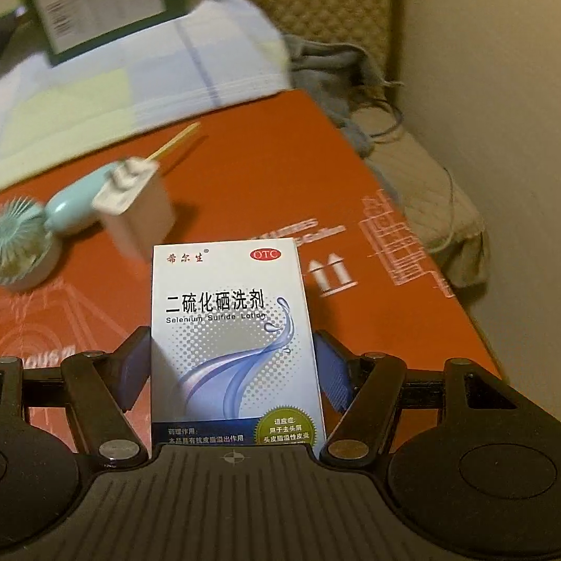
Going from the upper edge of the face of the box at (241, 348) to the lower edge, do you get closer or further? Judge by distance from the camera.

closer

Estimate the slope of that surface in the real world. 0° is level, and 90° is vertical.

7 deg

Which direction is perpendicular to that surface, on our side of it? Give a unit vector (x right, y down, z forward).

[0.12, -0.51, -0.85]

